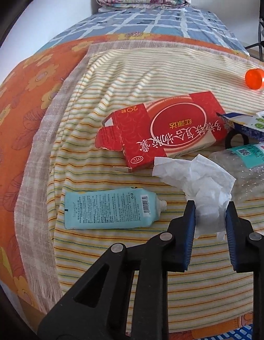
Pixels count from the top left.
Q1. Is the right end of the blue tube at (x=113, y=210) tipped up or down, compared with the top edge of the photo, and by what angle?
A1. up by 4°

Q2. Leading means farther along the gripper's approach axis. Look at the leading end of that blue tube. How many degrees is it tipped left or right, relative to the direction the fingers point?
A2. right by 73°

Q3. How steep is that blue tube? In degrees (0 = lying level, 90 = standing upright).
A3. 6°

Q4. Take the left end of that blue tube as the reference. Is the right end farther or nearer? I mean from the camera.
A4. nearer

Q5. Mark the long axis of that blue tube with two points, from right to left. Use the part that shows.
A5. (x=166, y=205) and (x=62, y=211)

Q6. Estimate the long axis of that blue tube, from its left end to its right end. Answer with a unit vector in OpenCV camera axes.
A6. [0.98, -0.09, -0.18]

